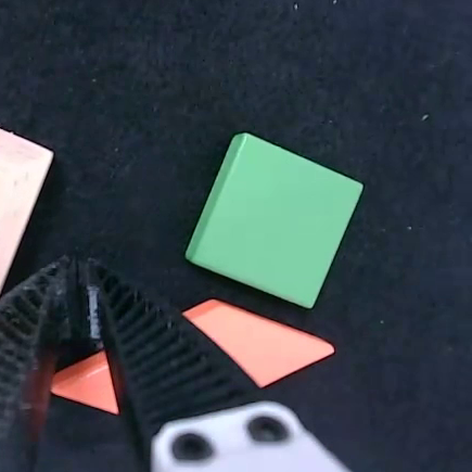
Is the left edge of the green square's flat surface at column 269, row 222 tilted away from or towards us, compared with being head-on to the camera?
Towards us.
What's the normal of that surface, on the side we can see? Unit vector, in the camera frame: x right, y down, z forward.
(0.35, 0.13, -0.93)
